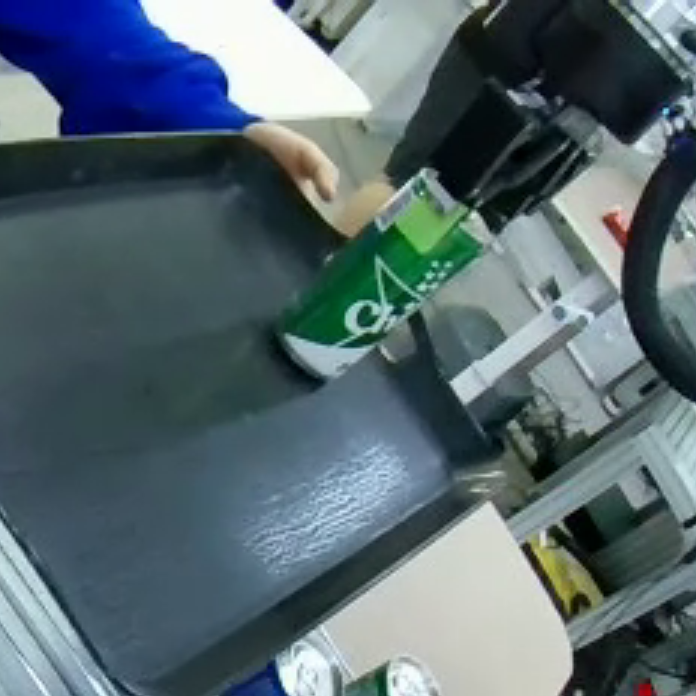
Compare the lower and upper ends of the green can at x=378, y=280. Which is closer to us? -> the upper end
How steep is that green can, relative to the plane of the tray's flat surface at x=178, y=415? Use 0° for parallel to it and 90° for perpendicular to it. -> 84°
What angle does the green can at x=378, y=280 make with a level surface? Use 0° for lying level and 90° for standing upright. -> 85°
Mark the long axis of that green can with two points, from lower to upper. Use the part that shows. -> x=297, y=363 and x=457, y=197
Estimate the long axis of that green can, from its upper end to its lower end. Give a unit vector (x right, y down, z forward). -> (-0.61, 0.59, 0.54)
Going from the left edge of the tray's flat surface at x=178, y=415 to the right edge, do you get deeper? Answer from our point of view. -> yes
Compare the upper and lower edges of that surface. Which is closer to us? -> the lower edge
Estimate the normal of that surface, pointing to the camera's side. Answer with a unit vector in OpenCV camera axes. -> (0.68, -0.53, -0.50)
